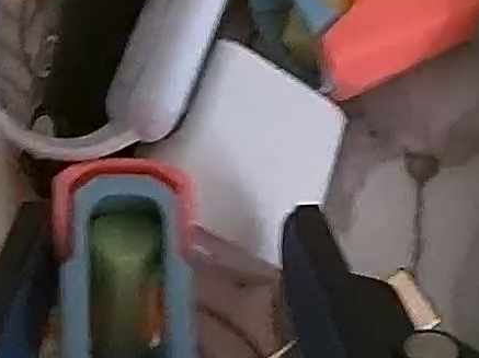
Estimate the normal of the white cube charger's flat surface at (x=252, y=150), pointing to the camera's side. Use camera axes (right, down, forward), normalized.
x=0.47, y=-0.15, z=-0.87
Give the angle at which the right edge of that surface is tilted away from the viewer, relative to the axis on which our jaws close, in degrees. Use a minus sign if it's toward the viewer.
22
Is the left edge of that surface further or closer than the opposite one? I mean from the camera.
Closer
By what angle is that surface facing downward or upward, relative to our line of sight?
12° up
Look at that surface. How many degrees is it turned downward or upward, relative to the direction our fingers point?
35° up
